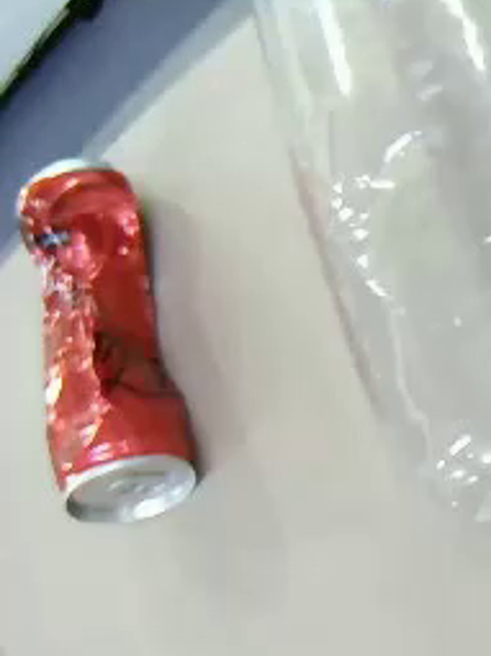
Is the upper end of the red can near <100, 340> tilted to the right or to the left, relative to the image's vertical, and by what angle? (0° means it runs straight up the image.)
To the left by 7 deg
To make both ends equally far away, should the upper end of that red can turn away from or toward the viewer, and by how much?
Turn it toward the viewer by 30 deg
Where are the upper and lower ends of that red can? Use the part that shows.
<85, 157> and <132, 521>
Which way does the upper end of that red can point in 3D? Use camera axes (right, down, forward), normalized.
(-0.20, -0.86, 0.47)
